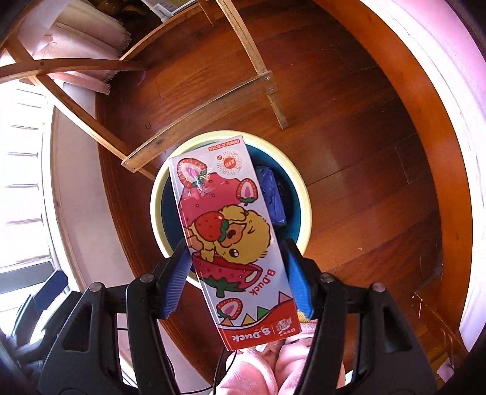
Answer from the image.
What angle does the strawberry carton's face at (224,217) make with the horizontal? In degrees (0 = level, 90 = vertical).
17°
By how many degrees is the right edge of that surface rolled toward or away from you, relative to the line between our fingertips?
Toward by 5°
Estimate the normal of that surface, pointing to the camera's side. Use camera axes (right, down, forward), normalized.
[-0.05, -0.16, -0.99]
